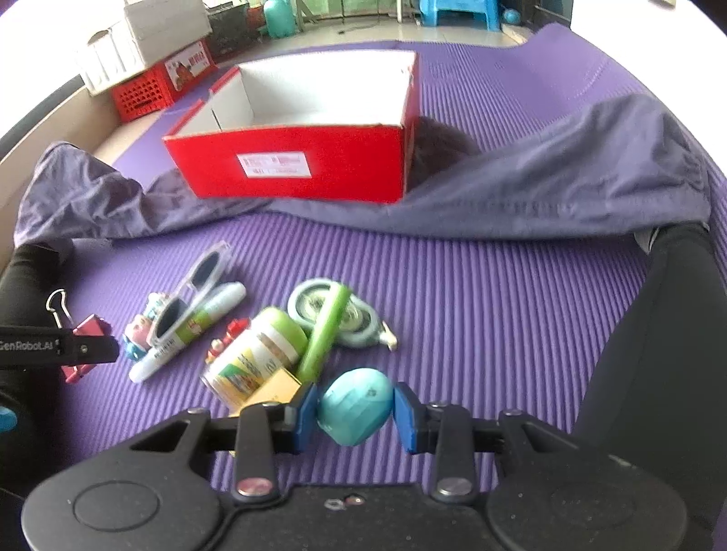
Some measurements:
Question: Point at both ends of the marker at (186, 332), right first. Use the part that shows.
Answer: (242, 283) and (133, 383)

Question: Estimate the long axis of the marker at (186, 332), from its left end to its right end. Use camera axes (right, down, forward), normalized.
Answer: x=0.69, y=-0.61, z=0.38

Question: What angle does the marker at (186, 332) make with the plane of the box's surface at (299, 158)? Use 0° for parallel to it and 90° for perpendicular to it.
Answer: 58°

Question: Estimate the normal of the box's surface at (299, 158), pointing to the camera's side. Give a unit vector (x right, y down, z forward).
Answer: x=-0.20, y=0.85, z=-0.49

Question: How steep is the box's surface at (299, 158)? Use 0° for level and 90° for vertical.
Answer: 83°

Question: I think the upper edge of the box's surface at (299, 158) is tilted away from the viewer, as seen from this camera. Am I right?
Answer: No

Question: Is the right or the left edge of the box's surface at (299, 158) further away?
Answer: The left edge

